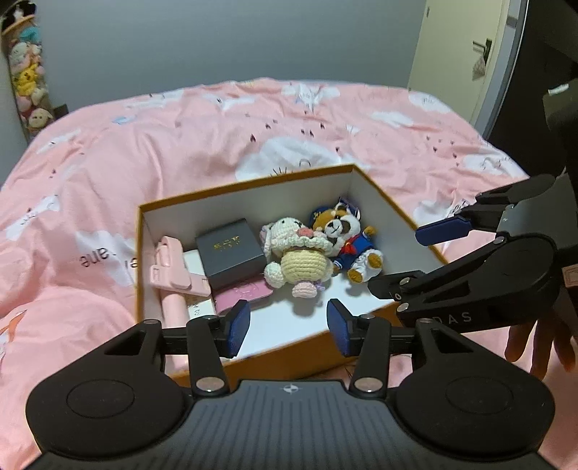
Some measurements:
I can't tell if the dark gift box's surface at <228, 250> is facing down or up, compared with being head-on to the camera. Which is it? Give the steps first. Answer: Normal (right, down, forward): [-0.07, -0.67, -0.73]
Result: Up
